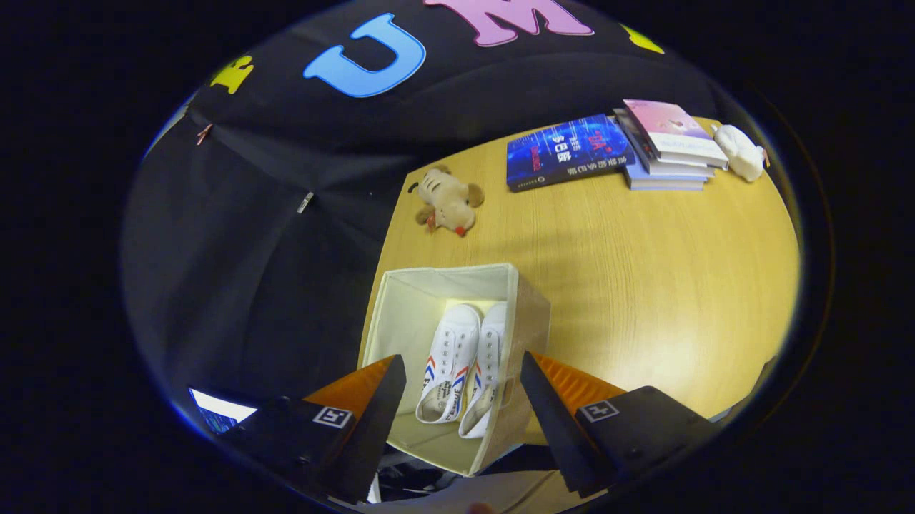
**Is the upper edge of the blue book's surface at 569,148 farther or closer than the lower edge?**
Farther

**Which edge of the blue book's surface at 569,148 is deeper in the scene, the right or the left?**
Left

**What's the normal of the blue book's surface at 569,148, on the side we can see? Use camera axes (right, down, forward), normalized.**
x=-0.66, y=-0.38, z=-0.64

